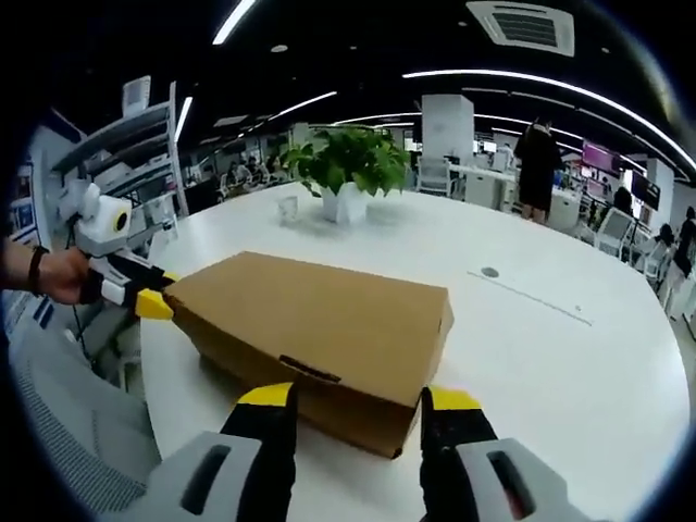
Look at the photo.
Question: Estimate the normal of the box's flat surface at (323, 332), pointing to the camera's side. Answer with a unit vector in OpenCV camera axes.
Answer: x=-0.04, y=-0.93, z=-0.37

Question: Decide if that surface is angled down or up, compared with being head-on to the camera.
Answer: Up

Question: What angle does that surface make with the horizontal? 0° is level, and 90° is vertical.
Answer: 6°

